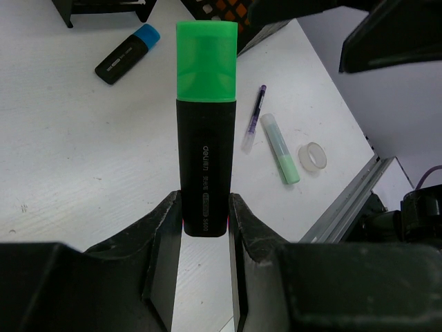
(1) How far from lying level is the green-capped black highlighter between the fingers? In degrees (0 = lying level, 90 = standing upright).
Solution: 37°
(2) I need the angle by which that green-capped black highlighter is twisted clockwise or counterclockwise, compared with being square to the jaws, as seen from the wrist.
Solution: 1° CW
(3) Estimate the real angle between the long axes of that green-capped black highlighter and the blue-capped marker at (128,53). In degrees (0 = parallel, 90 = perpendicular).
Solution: 61°
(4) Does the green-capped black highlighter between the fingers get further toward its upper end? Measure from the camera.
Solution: no
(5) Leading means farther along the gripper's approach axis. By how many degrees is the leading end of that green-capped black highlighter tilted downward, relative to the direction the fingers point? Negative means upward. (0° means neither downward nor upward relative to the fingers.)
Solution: -63
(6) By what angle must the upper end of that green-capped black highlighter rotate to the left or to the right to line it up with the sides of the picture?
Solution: 0°
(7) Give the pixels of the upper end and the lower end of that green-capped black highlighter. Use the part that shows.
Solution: (206,20) and (207,236)
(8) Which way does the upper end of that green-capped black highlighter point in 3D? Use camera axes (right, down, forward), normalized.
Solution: (0.02, -0.92, -0.39)
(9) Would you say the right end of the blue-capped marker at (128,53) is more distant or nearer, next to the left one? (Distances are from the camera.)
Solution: more distant
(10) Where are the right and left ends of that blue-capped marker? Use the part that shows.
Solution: (155,29) and (101,78)
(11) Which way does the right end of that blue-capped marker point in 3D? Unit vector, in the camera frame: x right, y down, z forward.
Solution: (0.40, -0.75, 0.53)
